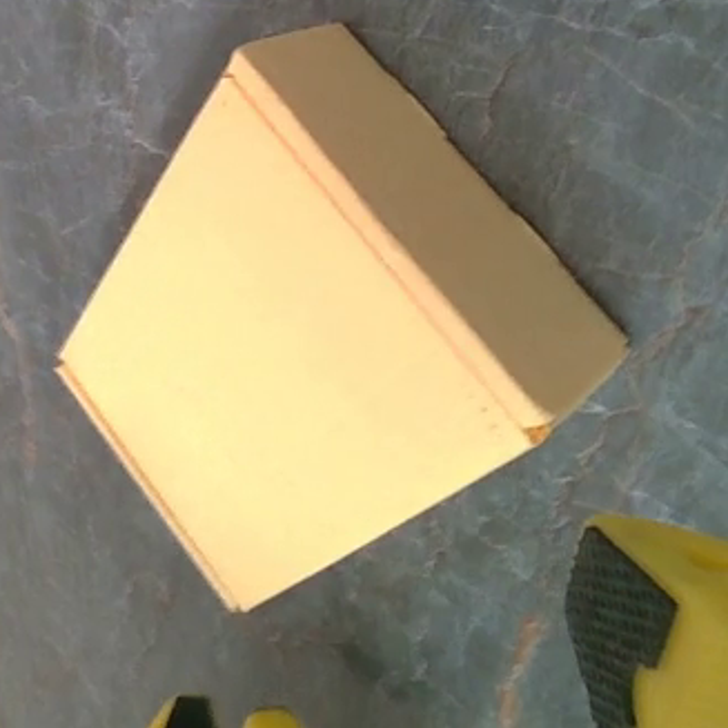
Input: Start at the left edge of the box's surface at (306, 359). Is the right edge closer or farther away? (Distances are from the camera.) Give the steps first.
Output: Normal (right, down, forward): x=-0.59, y=0.44, z=-0.68
Result: closer
